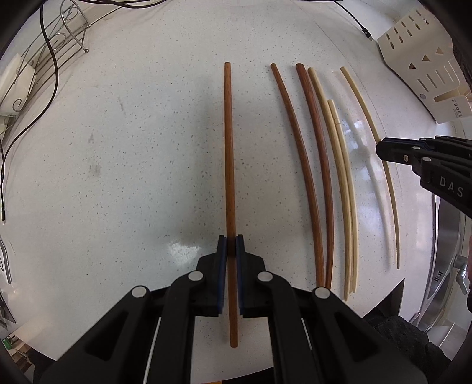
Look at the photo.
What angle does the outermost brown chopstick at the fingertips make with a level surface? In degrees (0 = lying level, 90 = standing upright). 3°
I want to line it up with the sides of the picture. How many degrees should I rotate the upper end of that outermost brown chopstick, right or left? turn it 1° right
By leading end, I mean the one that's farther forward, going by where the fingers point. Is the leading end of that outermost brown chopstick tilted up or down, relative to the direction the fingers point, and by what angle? 74° up
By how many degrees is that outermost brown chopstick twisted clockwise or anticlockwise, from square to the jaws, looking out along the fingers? 2° anticlockwise
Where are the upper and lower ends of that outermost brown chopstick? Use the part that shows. (x=227, y=62) and (x=234, y=347)
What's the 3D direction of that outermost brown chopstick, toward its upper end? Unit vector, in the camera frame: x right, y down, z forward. [-0.02, -1.00, 0.05]
